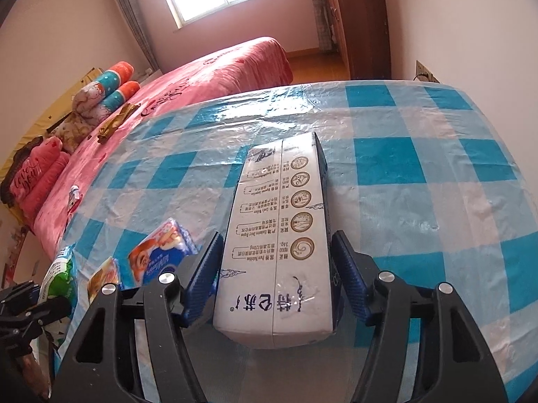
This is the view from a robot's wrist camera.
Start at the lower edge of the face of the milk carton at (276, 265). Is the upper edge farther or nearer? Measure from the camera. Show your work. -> Normal (right, down, forward): [-0.36, -0.56, -0.74]
Result: Farther.
